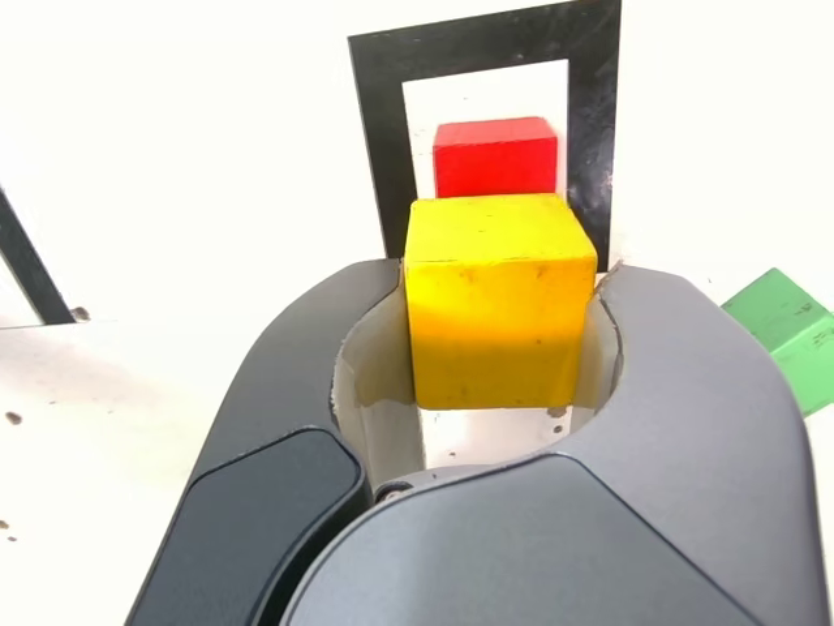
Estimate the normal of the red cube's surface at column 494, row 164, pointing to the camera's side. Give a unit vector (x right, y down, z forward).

x=-0.07, y=0.48, z=-0.88

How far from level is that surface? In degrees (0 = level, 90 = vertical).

2 degrees.

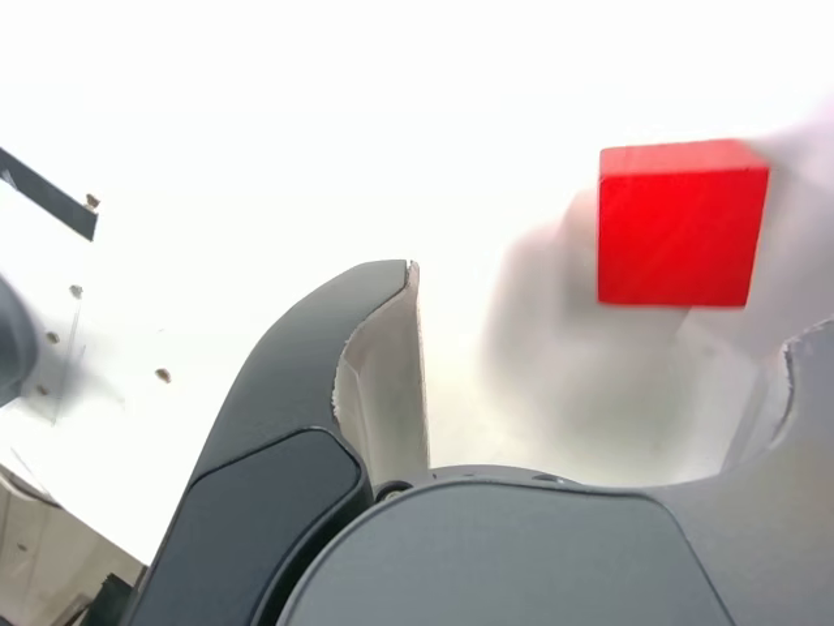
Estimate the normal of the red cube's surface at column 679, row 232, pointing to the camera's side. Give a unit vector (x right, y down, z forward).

x=-0.31, y=0.46, z=-0.83

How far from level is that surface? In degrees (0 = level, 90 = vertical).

1 degree.

